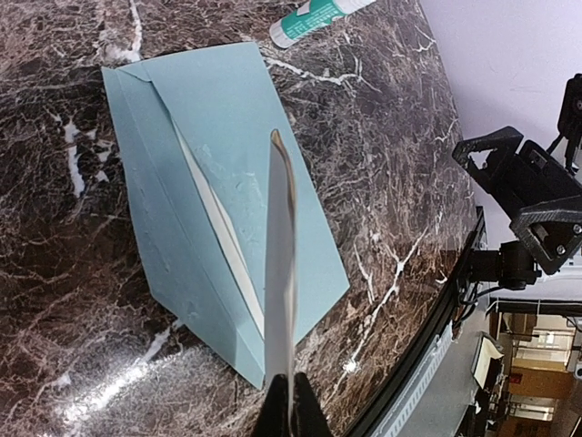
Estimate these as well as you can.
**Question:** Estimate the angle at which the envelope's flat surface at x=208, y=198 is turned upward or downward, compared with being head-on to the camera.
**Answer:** 6 deg up

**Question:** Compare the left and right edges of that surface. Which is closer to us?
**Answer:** left

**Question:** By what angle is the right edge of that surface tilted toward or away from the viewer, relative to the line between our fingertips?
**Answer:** 42 deg away

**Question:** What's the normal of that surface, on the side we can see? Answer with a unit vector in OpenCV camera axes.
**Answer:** (0.67, -0.04, -0.74)

